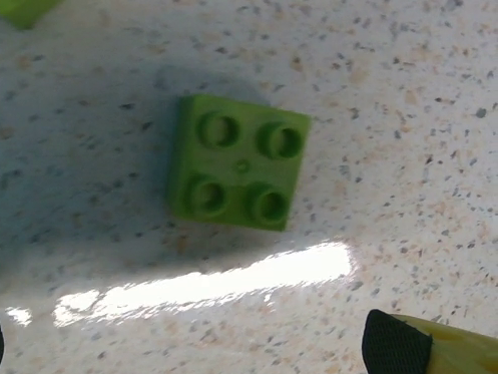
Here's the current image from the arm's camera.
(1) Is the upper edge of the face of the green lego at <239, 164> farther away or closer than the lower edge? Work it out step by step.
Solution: Normal (right, down, forward): x=0.35, y=0.20, z=-0.92
Result: Closer
